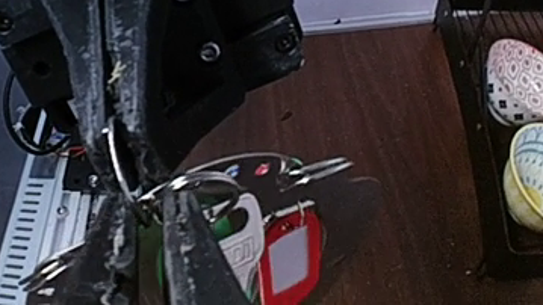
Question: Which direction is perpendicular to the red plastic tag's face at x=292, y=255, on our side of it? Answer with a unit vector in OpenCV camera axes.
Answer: (0.07, -0.58, -0.81)

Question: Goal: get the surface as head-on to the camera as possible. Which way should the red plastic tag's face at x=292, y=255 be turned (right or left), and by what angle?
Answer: turn it 7 degrees left

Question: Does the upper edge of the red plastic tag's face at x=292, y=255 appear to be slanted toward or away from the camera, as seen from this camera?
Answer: away from the camera

